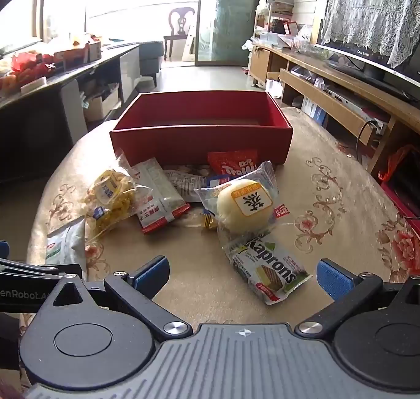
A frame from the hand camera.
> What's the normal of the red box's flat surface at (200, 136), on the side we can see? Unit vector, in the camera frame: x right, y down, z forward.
x=0.04, y=0.68, z=-0.73
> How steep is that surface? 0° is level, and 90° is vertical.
88°.
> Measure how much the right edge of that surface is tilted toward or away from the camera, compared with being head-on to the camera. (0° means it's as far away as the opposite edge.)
0°.
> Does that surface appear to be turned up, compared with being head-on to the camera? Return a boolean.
False
